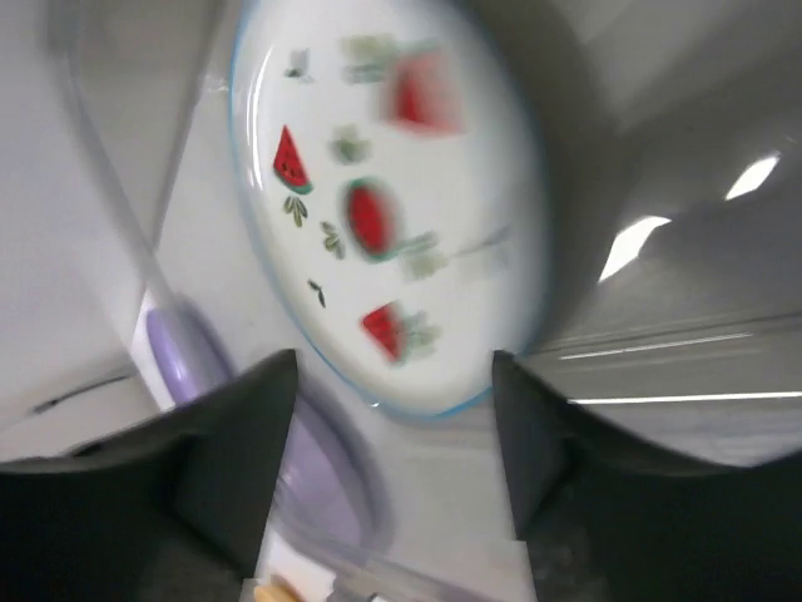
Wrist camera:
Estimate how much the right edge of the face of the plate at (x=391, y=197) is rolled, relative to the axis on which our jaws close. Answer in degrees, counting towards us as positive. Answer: 41
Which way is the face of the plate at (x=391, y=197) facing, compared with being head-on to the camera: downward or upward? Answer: Down
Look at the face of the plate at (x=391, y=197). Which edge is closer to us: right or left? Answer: Right
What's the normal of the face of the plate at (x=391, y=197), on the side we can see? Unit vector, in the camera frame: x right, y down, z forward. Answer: (-0.68, 0.39, -0.62)
